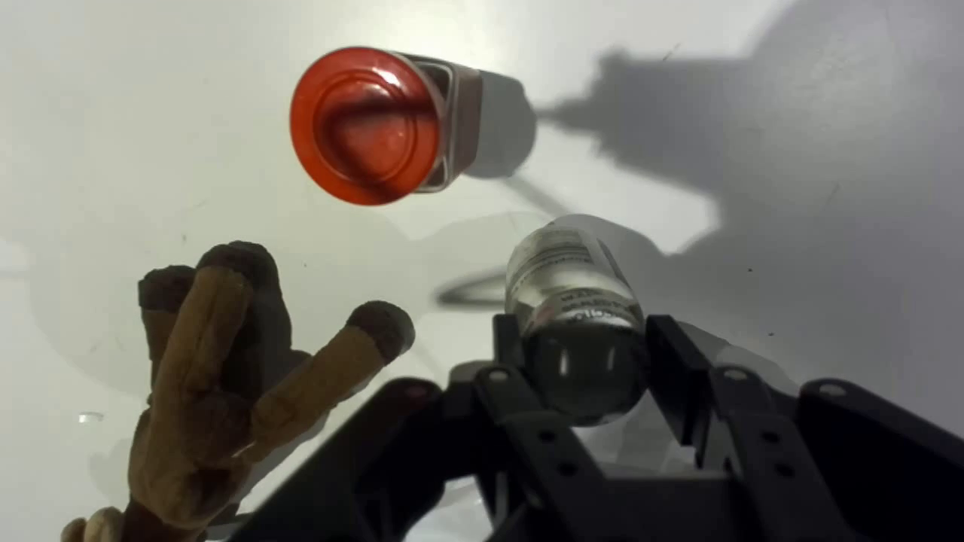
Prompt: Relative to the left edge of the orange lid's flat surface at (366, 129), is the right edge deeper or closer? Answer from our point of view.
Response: closer

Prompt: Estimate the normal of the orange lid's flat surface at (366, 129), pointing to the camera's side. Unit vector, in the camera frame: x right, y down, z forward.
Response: [-0.10, 0.31, -0.95]

